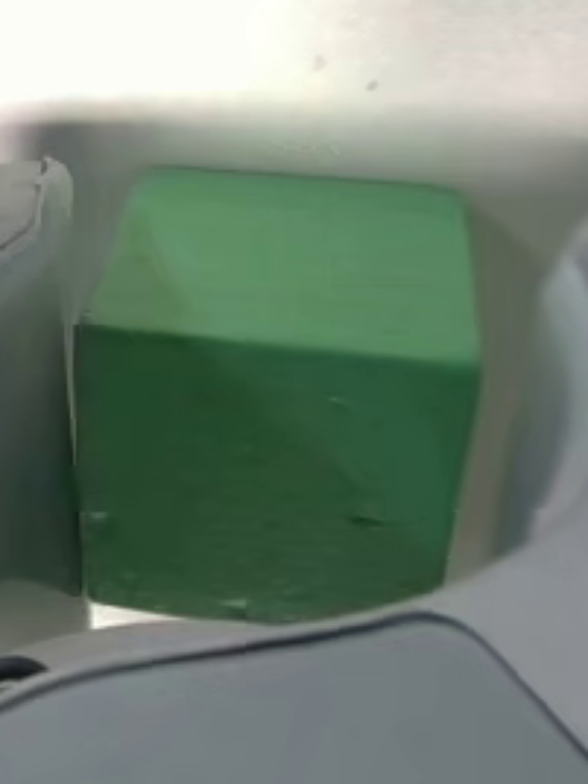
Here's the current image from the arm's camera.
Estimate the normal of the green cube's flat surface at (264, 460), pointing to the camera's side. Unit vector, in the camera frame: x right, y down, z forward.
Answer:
(-0.03, 0.54, -0.84)
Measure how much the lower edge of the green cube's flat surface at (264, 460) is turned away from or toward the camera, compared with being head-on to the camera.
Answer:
Away by 36 degrees
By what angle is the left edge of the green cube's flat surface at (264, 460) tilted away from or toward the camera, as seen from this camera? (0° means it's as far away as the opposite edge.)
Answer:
Away by 4 degrees
